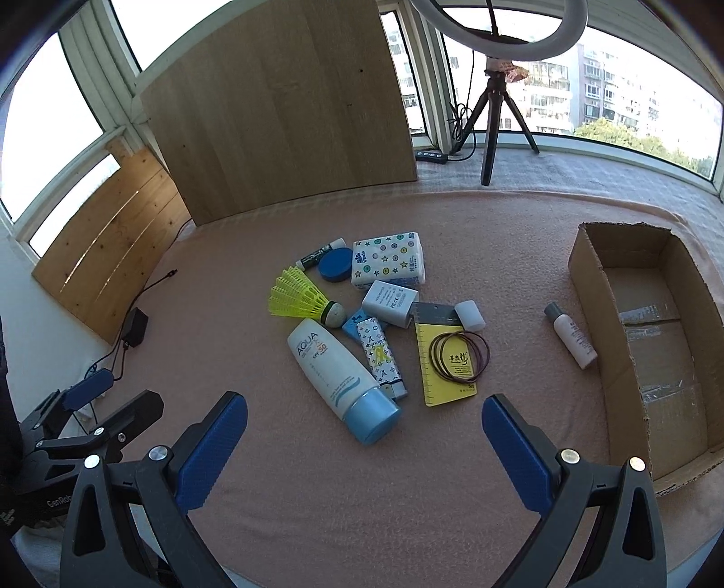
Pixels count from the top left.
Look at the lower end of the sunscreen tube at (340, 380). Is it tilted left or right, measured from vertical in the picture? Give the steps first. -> Ends: lower (384, 435); upper (298, 323)
Result: right
